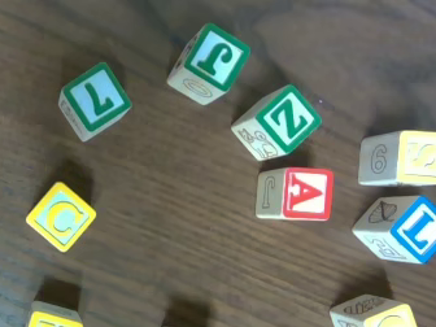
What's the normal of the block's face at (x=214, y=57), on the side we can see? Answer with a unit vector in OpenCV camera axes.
(0.40, -0.13, -0.91)
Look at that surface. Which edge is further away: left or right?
Right.
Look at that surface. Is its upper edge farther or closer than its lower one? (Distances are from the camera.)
Farther.
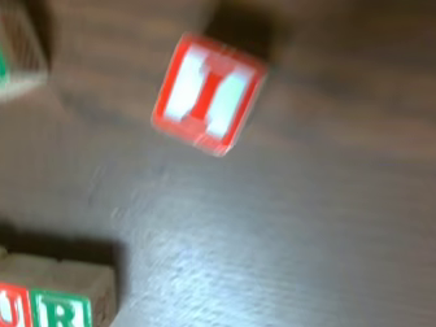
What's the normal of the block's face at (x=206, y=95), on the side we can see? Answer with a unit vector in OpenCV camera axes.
(-0.14, 0.20, -0.97)
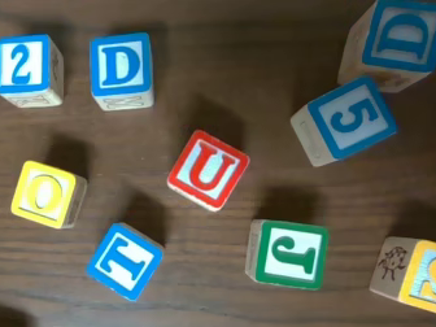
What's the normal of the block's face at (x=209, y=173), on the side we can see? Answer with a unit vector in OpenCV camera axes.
(0.10, -0.12, -0.99)
